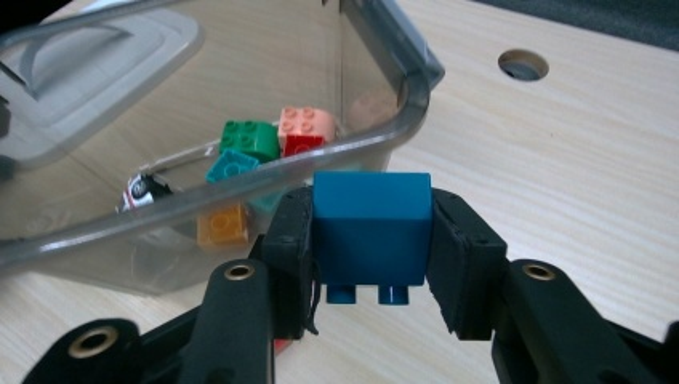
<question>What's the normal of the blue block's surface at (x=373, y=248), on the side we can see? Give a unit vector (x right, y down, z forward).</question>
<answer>[-0.03, 0.36, -0.93]</answer>
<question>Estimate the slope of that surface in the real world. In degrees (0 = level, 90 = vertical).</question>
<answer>51°</answer>
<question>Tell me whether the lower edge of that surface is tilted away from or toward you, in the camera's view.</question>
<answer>Away from me</answer>
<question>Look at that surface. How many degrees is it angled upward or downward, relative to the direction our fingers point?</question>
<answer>4° downward</answer>
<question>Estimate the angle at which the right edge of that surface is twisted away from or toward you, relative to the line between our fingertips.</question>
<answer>2° toward me</answer>
